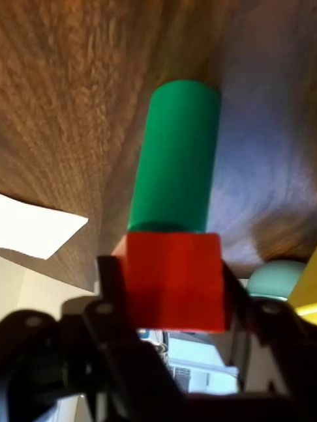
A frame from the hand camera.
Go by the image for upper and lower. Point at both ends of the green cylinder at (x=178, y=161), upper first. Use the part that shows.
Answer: (x=187, y=80) and (x=170, y=237)
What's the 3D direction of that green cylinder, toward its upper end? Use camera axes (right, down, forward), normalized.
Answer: x=0.10, y=-0.89, z=0.45
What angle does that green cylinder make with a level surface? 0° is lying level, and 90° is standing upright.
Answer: 87°
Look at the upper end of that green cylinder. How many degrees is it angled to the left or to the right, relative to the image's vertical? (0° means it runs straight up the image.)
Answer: 6° right
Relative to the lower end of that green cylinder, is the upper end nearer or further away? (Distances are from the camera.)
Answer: further away
